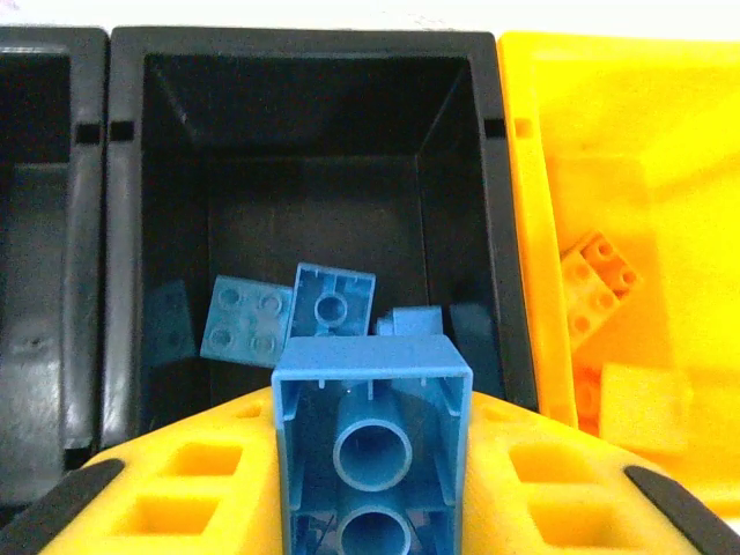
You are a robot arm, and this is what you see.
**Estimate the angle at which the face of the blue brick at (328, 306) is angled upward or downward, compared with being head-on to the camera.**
1° up.

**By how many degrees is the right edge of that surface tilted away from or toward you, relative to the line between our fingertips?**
6° away.

